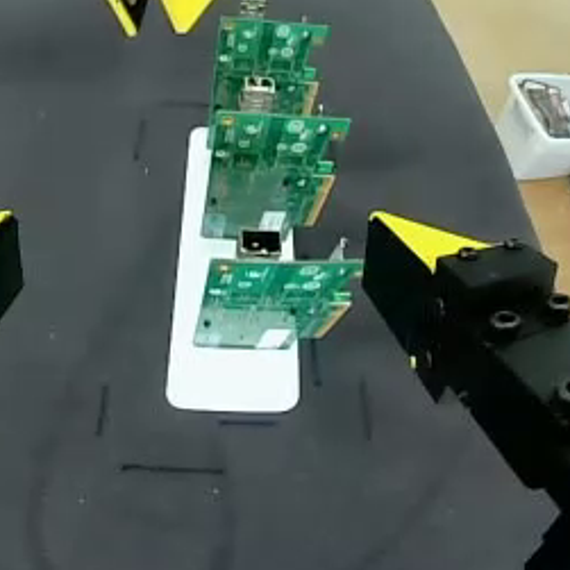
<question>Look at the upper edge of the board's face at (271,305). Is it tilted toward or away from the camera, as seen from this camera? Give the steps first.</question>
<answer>Normal (right, down, forward): x=0.07, y=0.91, z=-0.41
Result: Toward the camera.</answer>
